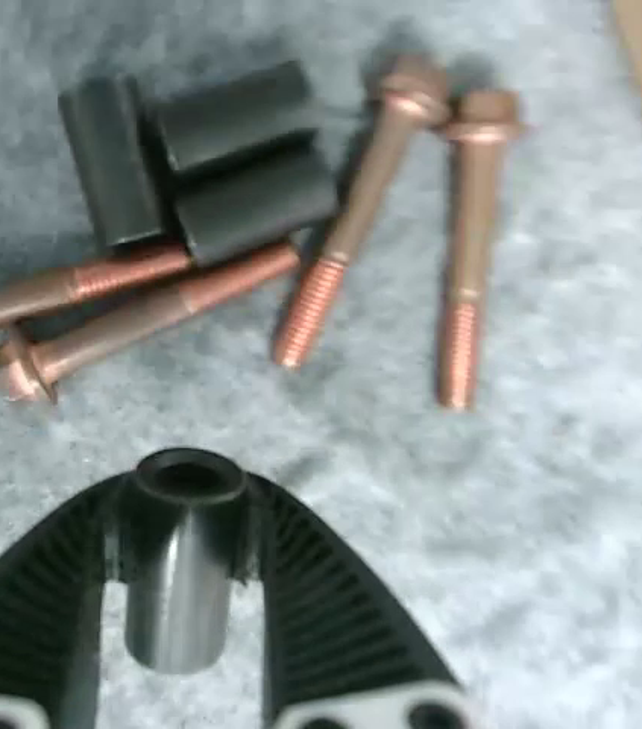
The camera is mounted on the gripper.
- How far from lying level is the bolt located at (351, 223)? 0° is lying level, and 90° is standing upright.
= 6 deg
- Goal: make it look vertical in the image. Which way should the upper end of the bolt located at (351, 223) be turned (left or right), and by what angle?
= Turn it left by 26 deg
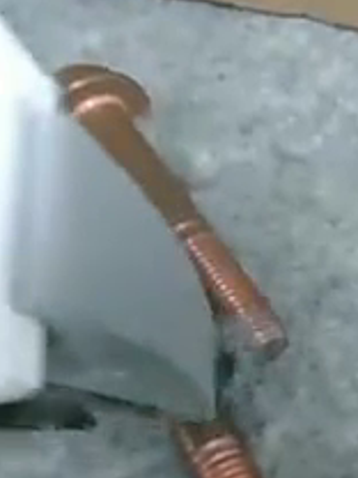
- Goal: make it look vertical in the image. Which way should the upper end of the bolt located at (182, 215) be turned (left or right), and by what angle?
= Turn it right by 35 deg
